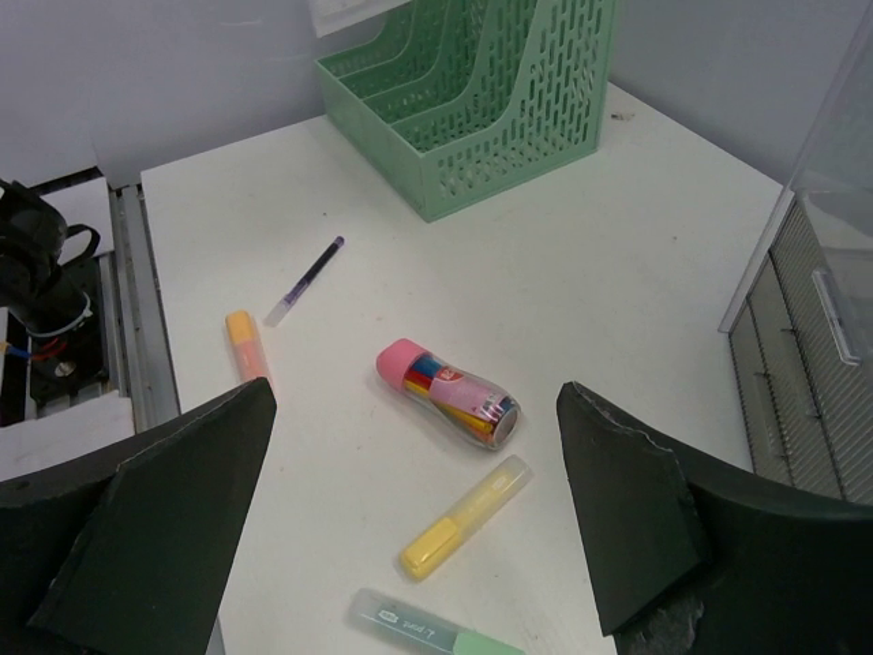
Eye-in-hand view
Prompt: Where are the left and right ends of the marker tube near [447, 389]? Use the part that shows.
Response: [382, 349] and [513, 429]

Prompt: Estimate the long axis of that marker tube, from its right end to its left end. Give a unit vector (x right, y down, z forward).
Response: x=-0.74, y=-0.40, z=0.53

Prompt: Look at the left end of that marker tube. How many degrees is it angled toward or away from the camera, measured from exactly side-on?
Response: Away from the camera by 29 degrees.

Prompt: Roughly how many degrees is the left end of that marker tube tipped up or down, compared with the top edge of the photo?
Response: Up by 32 degrees.

